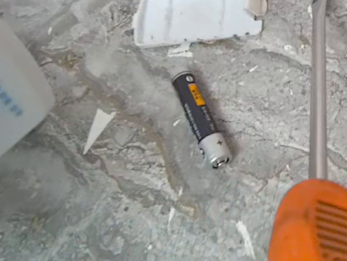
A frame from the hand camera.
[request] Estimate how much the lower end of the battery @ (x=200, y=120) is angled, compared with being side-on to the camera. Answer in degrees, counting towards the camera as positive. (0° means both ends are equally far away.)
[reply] 29
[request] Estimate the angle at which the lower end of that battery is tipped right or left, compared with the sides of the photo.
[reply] Right by 25°
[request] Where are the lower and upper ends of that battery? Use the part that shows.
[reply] (x=222, y=166) and (x=179, y=73)
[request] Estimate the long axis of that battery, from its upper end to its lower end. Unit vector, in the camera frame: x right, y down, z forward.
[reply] (0.36, 0.80, -0.49)
